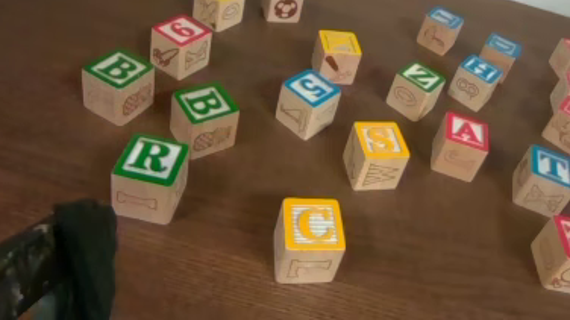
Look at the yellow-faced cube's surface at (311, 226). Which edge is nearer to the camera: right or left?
The left edge.
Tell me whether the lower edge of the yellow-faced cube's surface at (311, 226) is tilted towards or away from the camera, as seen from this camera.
Towards.
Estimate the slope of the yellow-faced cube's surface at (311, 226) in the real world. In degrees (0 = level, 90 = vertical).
1°.
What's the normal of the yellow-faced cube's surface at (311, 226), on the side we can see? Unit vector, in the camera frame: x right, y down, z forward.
(0.15, -0.65, -0.75)
